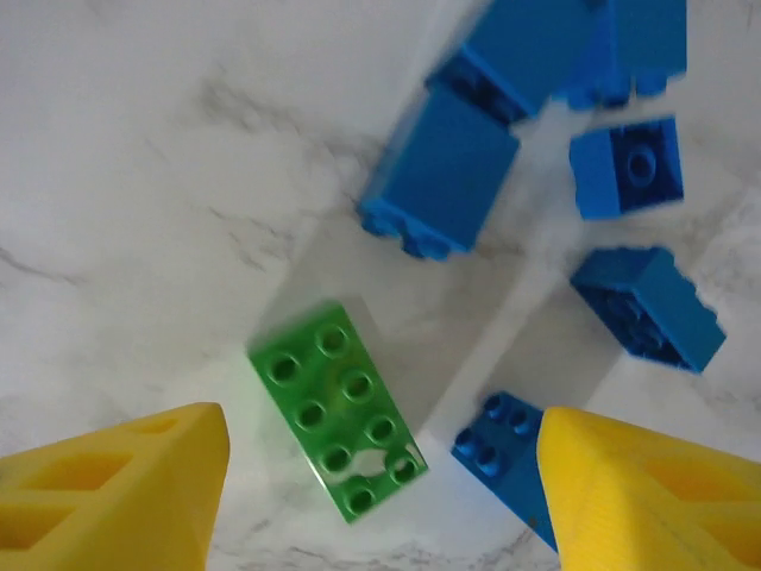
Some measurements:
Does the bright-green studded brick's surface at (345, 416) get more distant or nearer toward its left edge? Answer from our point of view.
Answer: nearer
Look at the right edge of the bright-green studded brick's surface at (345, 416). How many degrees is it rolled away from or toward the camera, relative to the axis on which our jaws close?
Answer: away from the camera by 21 degrees
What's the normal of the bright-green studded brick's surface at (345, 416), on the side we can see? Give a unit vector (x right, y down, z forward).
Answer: (0.34, 0.04, -0.94)
